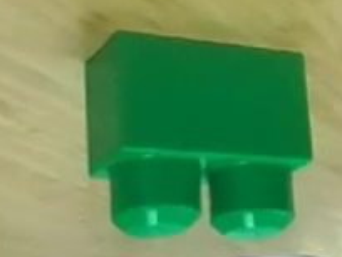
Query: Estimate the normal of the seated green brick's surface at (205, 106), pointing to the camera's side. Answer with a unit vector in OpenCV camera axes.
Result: x=0.33, y=-0.27, z=-0.90
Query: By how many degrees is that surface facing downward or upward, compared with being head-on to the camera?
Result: up by 18°
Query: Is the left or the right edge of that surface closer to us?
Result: left
